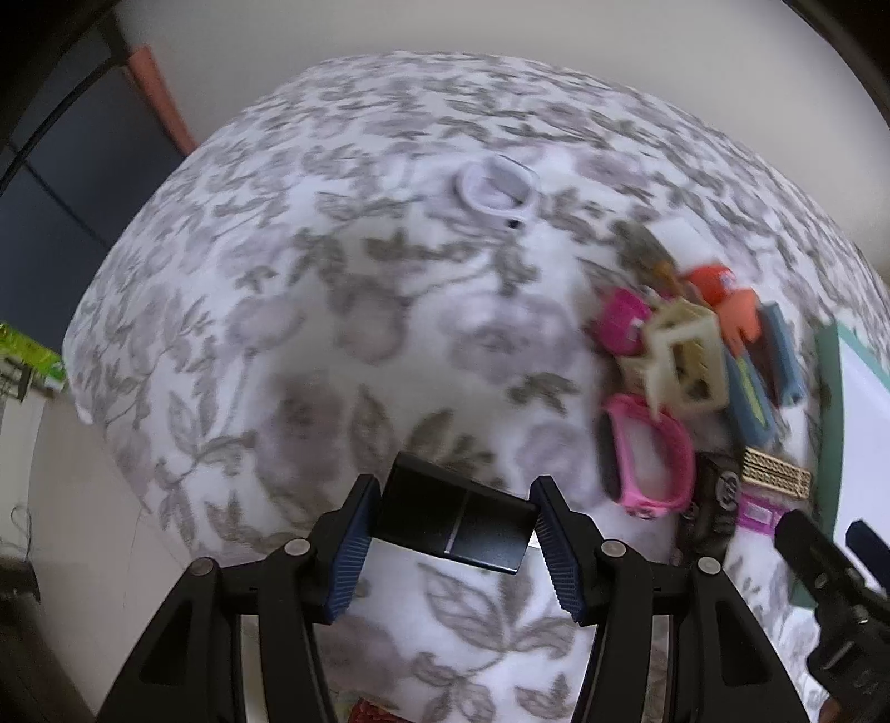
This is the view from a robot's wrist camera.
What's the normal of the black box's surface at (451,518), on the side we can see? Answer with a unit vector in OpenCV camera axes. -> (0.05, -0.16, -0.99)
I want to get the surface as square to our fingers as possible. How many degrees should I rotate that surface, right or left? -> turn it left by 3 deg
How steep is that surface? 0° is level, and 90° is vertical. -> 15 deg
